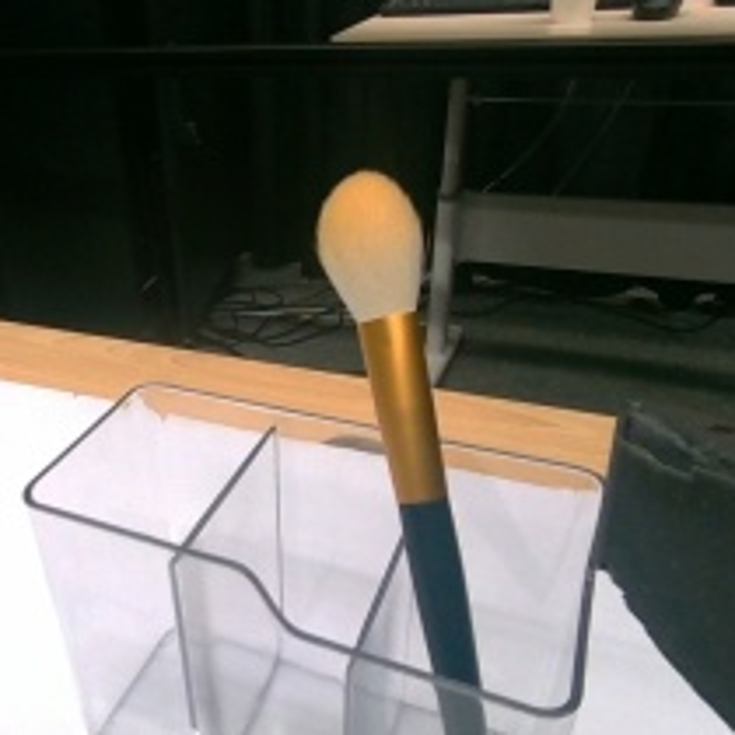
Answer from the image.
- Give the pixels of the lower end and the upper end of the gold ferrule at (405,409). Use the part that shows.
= (425,501) and (384,318)
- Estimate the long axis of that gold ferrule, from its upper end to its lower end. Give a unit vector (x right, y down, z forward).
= x=0.21, y=0.97, z=-0.09
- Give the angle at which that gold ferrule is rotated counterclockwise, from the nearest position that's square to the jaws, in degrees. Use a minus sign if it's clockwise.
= 13
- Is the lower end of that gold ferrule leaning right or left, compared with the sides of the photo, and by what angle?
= right by 13°
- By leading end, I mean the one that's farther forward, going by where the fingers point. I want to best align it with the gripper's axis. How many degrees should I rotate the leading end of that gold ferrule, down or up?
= turn it down by 67°
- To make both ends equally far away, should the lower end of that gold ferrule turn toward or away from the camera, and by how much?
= turn it away from the camera by 1°
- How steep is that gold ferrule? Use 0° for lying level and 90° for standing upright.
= 50°
